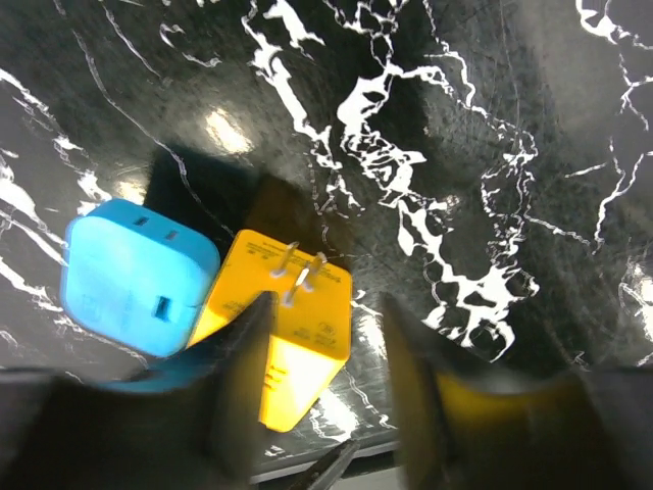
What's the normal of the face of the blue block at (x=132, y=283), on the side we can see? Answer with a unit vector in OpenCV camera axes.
[-0.13, 0.53, -0.84]
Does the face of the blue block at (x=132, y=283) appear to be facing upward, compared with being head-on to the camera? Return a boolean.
False
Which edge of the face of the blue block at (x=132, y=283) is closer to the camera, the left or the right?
The right edge
